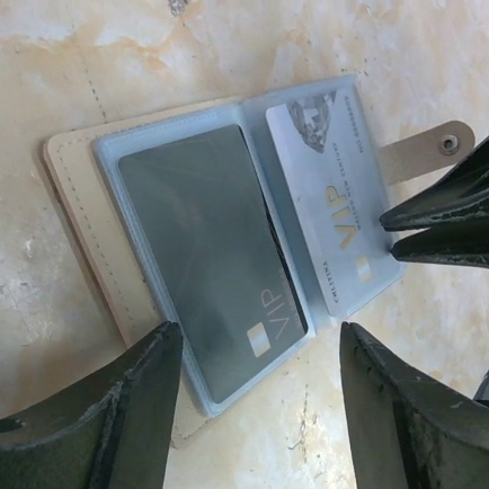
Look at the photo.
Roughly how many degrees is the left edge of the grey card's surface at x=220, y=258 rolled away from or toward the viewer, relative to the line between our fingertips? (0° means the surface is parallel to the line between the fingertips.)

toward by 43°

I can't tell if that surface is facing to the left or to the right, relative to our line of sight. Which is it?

right

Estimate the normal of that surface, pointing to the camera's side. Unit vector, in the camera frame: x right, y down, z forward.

(0.66, -0.11, -0.75)

